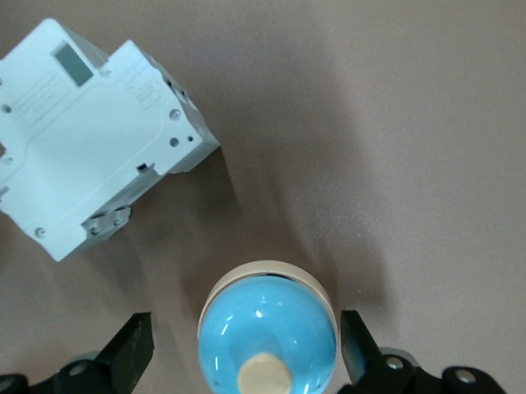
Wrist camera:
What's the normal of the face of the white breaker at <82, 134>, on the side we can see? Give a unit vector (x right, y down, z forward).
(-0.05, 0.11, -0.99)
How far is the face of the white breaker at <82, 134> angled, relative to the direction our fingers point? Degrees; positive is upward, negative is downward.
0
